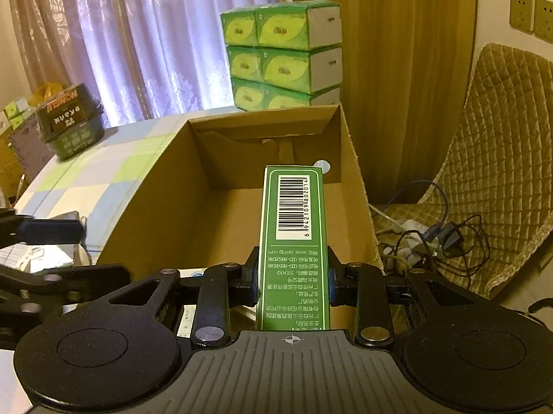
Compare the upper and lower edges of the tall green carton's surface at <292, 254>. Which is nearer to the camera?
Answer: the lower edge
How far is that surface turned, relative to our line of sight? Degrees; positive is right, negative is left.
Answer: -1
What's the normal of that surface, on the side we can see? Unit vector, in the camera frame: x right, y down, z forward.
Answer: (-0.06, -0.53, -0.84)
